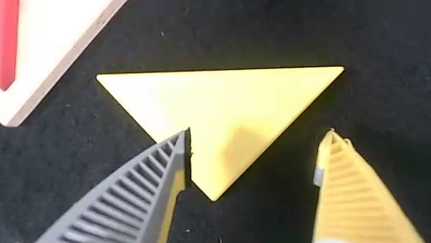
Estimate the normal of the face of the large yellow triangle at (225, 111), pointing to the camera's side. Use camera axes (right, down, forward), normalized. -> [-0.18, -0.02, -0.98]
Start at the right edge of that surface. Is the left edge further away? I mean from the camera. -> yes
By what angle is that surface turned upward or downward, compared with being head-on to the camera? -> 2° upward
